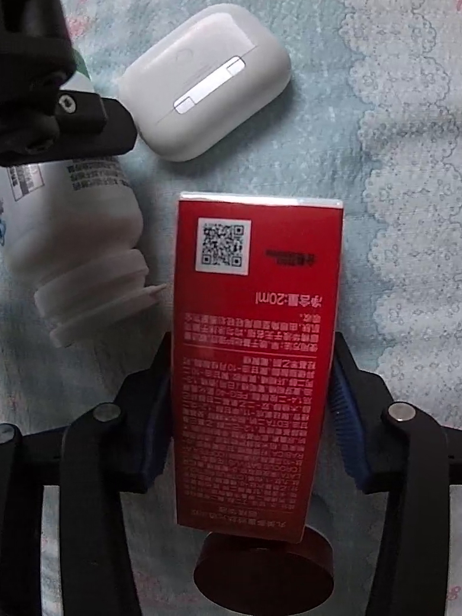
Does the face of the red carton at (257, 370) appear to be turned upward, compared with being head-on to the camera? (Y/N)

N

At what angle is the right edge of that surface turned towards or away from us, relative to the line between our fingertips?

towards by 7 degrees

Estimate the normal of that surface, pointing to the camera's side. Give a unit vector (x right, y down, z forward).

(-0.18, 0.18, -0.97)

